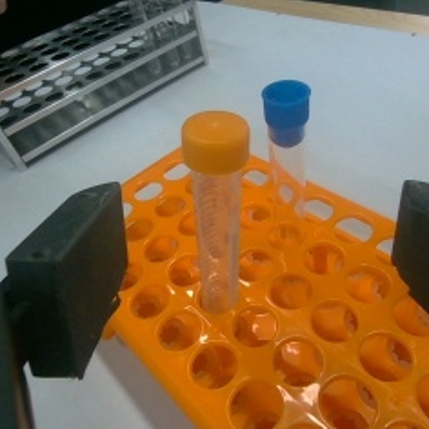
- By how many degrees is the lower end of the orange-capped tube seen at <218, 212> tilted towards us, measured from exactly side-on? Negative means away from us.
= -45
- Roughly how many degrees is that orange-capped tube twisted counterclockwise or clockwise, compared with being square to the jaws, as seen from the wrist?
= 0 degrees
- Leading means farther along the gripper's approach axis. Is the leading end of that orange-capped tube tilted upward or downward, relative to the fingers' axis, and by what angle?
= Down by 65 degrees
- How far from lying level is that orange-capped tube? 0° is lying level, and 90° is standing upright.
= 80 degrees
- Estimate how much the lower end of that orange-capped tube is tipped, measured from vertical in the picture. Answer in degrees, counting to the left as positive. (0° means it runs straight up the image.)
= -2
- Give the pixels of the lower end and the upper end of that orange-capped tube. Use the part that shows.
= <221, 313> and <215, 111>
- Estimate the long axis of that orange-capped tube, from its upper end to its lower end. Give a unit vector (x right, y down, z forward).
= (0.03, 0.74, 0.67)
